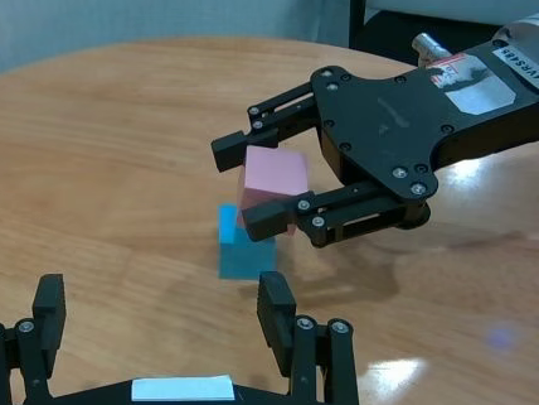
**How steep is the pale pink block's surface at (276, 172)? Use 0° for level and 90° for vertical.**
4 deg

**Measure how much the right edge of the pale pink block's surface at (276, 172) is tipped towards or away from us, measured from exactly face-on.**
Away by 11 deg

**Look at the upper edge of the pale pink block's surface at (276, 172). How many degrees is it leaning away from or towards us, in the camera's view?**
Away by 48 deg

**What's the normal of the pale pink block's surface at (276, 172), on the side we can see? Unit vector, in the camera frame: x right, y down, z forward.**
x=0.13, y=-0.69, z=-0.71

